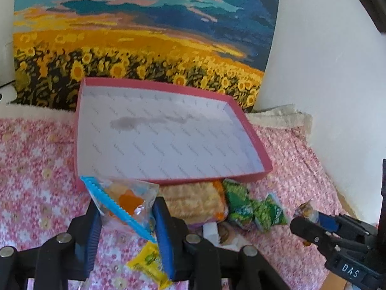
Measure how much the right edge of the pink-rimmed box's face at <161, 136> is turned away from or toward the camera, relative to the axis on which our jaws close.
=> away by 9°
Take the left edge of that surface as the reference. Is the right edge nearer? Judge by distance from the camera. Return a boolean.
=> false
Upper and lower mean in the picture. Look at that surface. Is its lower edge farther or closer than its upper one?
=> closer
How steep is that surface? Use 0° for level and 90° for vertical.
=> 0°
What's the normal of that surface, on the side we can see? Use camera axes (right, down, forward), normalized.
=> x=0.43, y=-0.61, z=-0.66
